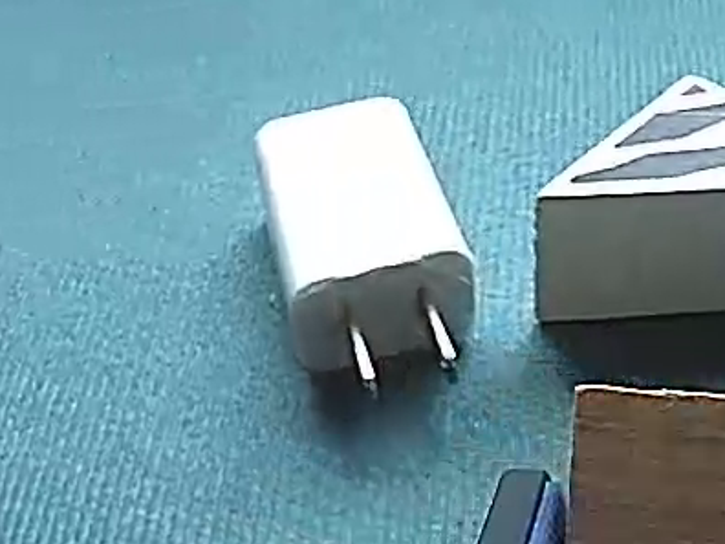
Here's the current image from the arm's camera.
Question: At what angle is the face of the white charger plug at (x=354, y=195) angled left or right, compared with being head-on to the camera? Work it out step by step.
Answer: Normal (right, down, forward): [-0.12, -0.70, -0.71]
Result: 10 degrees left

